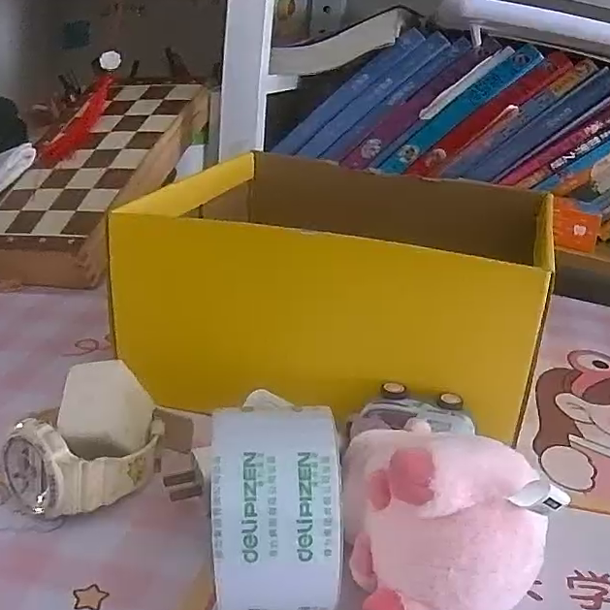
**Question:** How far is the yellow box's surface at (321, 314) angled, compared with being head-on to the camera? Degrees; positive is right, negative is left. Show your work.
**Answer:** Normal (right, down, forward): (-0.30, 0.35, -0.89)
Result: -17

